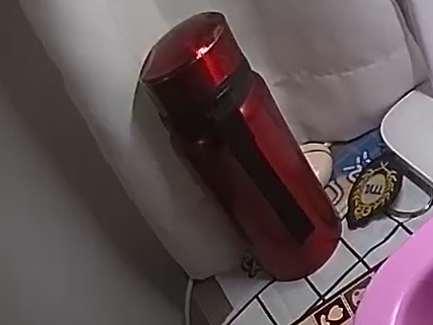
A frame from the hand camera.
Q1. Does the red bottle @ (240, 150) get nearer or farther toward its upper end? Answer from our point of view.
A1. Nearer

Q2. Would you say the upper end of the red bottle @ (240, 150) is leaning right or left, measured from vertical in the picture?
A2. Left

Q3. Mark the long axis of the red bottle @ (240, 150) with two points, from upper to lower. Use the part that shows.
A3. (173, 27) and (319, 267)

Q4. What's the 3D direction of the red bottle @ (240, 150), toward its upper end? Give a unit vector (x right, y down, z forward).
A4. [-0.53, -0.73, -0.44]

